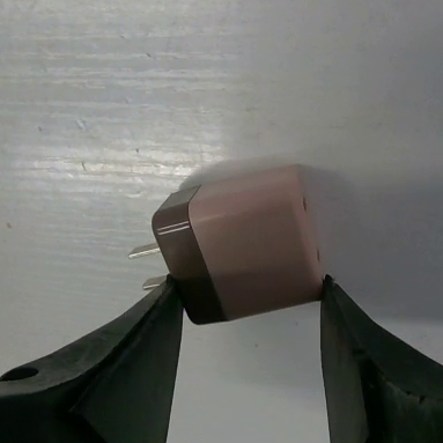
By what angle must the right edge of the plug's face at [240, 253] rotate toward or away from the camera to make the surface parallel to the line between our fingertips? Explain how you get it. Normal (right, down, forward): x=-0.16, y=0.31, z=-0.94
Line between the fingertips: x=0.99, y=0.00, z=-0.11
Result: Turn it 3 deg away from the camera
